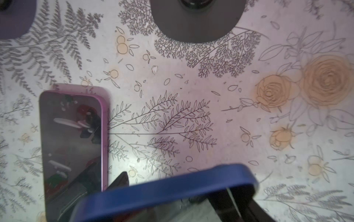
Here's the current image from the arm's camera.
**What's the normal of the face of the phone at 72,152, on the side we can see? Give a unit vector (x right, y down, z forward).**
x=-0.12, y=0.15, z=-0.98

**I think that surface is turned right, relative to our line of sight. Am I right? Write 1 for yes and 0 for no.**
0

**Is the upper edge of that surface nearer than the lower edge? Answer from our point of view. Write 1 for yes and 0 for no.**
1

